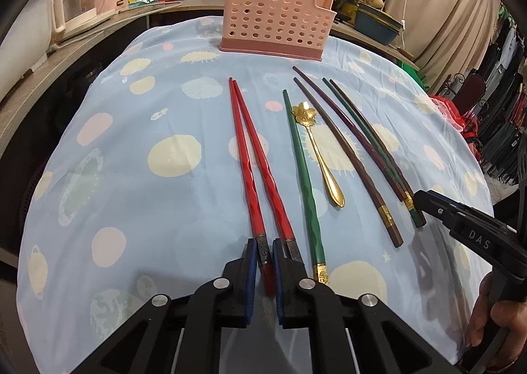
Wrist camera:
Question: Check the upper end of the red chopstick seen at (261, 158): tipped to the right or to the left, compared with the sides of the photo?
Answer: to the left

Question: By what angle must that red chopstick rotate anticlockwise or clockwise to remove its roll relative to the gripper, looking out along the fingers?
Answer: turn it 21 deg clockwise

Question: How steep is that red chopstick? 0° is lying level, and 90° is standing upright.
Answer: 1 deg

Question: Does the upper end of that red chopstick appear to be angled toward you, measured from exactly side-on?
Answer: no

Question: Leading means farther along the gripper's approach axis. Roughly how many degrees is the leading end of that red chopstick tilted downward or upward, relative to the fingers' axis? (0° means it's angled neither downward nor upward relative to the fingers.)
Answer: 46 deg upward

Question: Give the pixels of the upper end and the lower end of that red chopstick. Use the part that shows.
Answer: (232, 77) and (289, 240)

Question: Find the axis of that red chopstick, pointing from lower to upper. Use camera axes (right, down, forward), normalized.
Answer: (-0.27, -0.83, 0.48)

